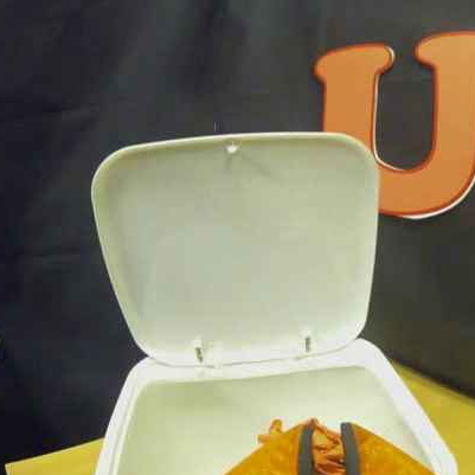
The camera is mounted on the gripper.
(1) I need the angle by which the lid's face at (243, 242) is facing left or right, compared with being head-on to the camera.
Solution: Right by 3 deg.
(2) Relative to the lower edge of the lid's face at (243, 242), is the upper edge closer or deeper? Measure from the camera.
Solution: Closer.
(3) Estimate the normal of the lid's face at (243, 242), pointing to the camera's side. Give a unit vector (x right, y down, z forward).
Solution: x=0.03, y=0.39, z=-0.92
